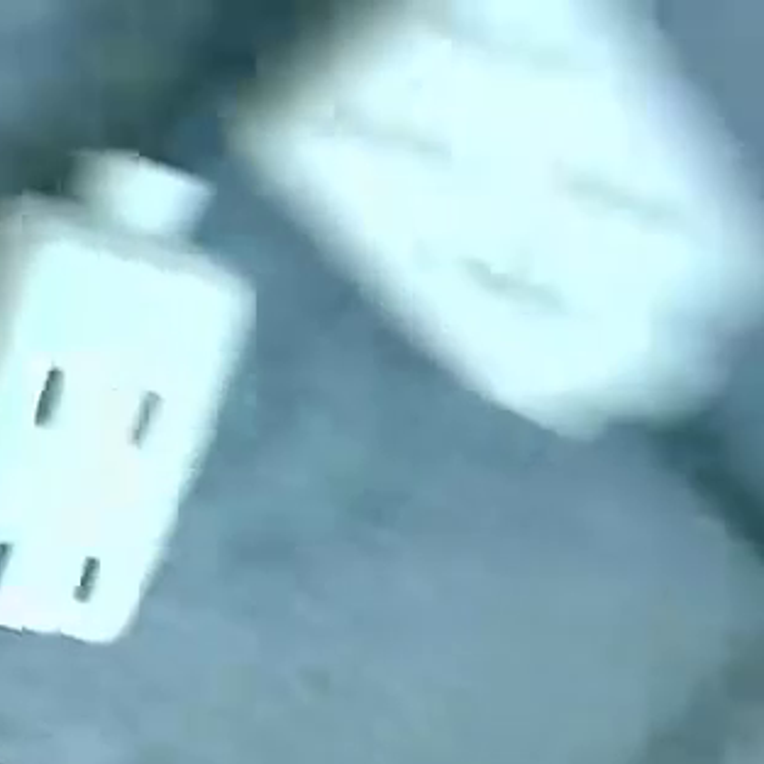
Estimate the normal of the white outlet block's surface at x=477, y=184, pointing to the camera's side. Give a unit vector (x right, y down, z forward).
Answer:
[0.33, 0.36, -0.87]
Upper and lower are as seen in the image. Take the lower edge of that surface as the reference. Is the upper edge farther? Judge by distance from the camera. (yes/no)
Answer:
No
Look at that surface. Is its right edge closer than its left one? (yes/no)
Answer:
No
